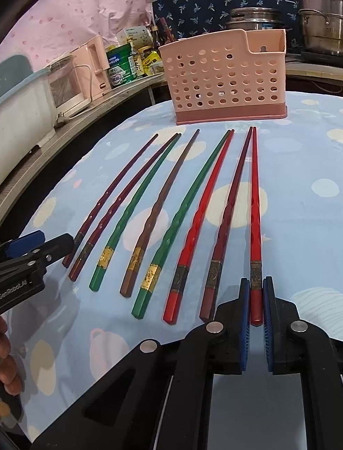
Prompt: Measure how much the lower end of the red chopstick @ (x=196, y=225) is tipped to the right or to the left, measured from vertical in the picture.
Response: left by 18°

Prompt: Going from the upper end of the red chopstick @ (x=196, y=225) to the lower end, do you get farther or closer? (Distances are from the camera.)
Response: closer

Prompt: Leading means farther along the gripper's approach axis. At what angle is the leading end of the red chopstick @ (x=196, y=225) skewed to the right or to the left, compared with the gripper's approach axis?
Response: right by 6°

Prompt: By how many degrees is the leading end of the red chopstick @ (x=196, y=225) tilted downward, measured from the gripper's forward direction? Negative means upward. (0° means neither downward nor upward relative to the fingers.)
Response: -37

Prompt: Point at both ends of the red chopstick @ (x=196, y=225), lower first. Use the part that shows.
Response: (x=168, y=323) and (x=233, y=129)

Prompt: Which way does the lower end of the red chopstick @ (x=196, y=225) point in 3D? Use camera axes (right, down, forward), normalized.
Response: [-0.32, 0.76, -0.56]

